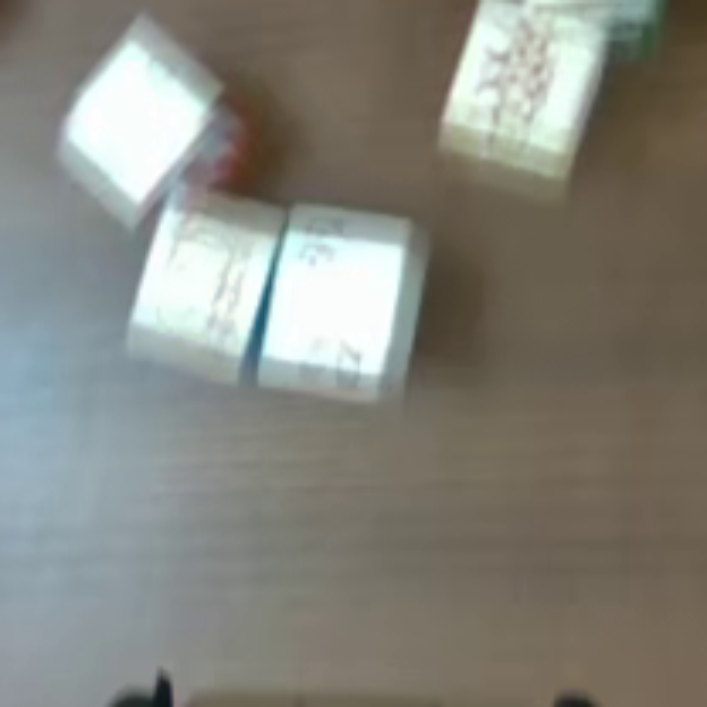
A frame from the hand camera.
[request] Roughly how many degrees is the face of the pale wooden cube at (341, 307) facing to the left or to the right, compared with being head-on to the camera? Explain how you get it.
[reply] Normal (right, down, forward): (-0.18, -0.01, -0.98)
Result: 11° to the left.
